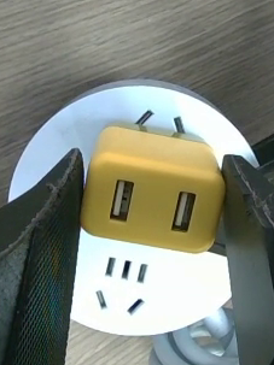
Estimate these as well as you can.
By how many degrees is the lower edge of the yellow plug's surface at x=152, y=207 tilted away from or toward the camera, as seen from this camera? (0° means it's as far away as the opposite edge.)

20° away from the camera

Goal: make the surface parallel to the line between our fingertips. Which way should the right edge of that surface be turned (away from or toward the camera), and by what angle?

Turn it 3° toward the camera

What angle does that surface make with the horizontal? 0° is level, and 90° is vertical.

24°

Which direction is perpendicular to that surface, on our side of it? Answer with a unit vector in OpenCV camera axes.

[0.01, 0.30, -0.95]

